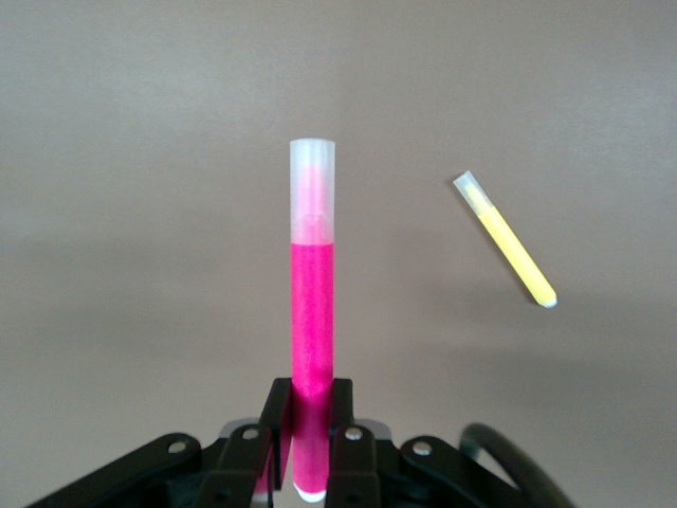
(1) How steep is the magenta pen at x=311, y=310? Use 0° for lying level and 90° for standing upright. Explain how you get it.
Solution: Ends: upper x=312, y=138; lower x=311, y=501
Axis, lower to upper (right, down, forward): (0.01, -1.00, -0.05)
Up: (-0.08, 0.17, -0.98)
Result: 7 degrees.
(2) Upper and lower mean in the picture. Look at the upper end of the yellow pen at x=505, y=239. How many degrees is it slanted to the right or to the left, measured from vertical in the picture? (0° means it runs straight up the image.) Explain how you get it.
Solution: Ends: upper x=460, y=175; lower x=553, y=306
Result: 35 degrees left.
